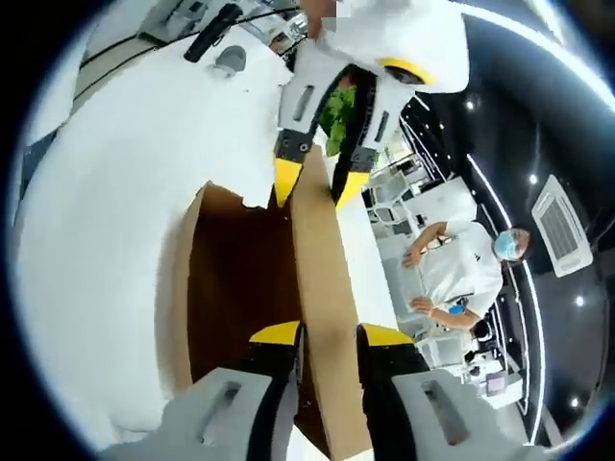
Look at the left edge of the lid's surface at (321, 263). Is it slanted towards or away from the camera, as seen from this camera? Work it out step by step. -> Normal (right, down, forward): x=0.29, y=-0.53, z=-0.80
Result: towards the camera
